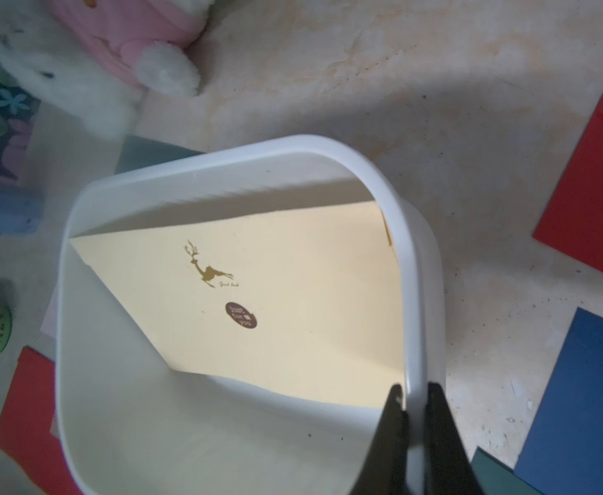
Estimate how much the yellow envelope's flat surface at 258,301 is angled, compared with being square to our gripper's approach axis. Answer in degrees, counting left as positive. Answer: 14
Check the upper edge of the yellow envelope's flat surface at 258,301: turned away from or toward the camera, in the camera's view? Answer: Toward the camera.
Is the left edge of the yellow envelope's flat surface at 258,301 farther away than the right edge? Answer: Yes.
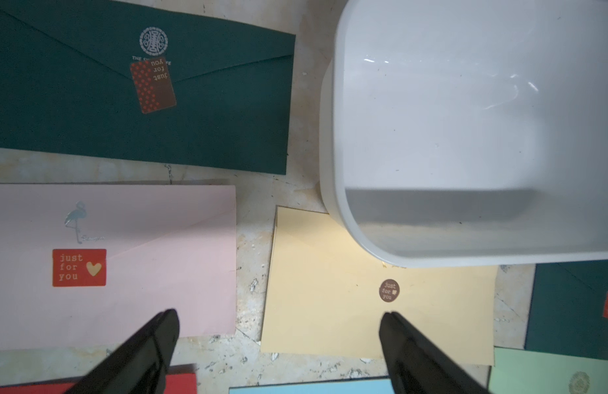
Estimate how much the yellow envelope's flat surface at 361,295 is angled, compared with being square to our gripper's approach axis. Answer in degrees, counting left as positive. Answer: -9
